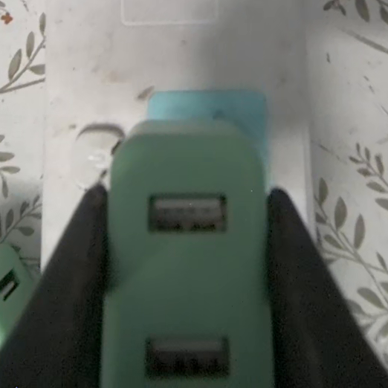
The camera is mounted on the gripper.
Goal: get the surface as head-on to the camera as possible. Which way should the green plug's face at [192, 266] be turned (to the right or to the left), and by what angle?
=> 0°
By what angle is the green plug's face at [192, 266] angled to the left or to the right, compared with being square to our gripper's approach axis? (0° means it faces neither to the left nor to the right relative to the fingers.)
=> 2° left
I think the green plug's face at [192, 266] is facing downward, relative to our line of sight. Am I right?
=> yes
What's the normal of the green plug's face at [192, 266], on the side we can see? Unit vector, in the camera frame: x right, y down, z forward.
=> x=0.00, y=0.19, z=-0.98
